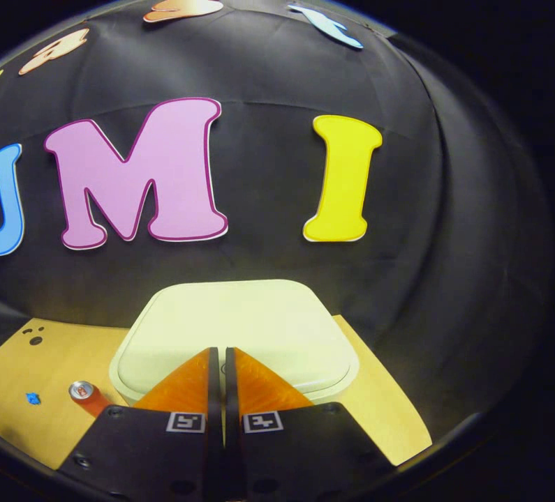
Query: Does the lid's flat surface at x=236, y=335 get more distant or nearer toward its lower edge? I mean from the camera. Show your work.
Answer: Normal (right, down, forward): [0.03, -0.95, -0.31]
Result: nearer
